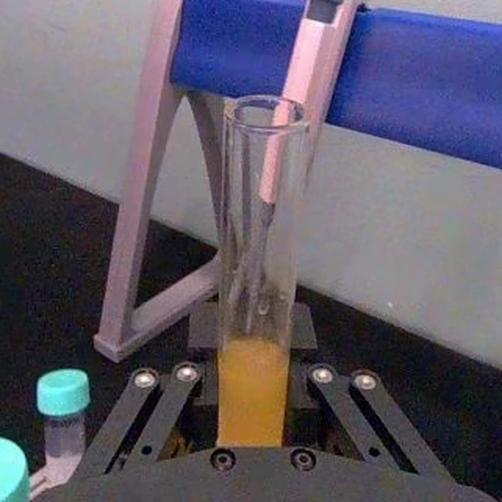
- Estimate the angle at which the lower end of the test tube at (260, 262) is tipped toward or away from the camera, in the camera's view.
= Away from the camera by 36°
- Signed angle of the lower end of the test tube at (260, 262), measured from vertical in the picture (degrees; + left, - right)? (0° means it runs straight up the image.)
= 4
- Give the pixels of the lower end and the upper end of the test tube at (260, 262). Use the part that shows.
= (246, 447) and (272, 96)
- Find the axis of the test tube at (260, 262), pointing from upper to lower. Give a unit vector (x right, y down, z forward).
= [-0.06, 0.84, 0.54]
